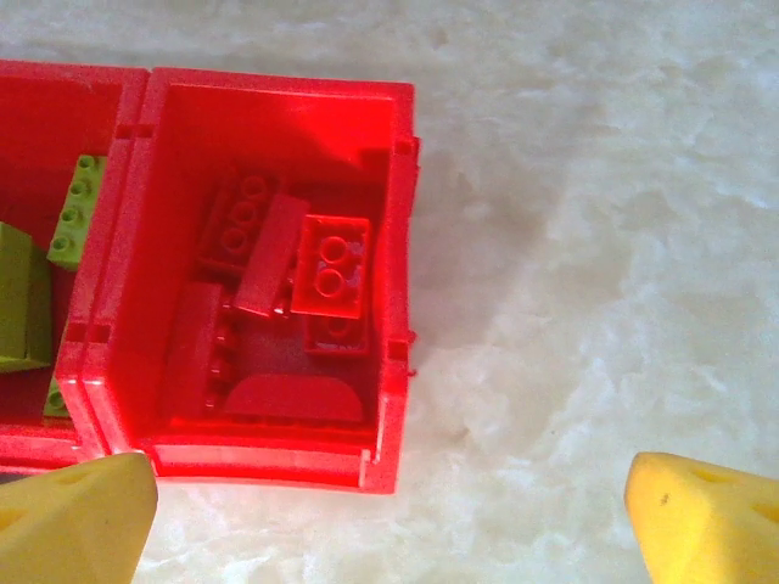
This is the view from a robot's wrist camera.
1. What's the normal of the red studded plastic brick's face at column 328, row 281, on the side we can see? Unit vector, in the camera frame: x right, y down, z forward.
[0.08, -0.31, -0.95]
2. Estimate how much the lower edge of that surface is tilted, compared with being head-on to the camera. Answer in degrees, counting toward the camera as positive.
19
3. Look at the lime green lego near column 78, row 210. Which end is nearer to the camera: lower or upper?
the lower end
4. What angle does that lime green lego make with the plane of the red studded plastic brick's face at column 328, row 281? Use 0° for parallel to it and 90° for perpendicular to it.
1°
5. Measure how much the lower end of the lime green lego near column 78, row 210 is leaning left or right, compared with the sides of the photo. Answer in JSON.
{"direction": "left", "degrees": 18}
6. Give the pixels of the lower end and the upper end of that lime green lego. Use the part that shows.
column 60, row 267 and column 96, row 153
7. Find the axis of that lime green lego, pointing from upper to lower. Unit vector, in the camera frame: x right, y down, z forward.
[-0.10, 0.95, -0.29]
